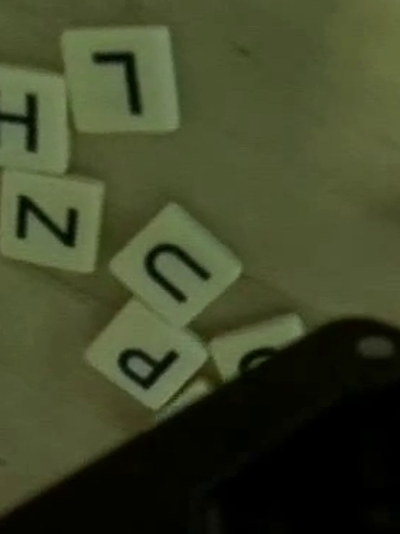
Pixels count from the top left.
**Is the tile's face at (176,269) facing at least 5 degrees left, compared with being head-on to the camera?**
Yes.

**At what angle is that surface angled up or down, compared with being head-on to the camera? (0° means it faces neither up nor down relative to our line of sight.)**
Down by 28 degrees.

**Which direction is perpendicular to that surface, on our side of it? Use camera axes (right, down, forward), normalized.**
(-0.23, 0.46, -0.86)

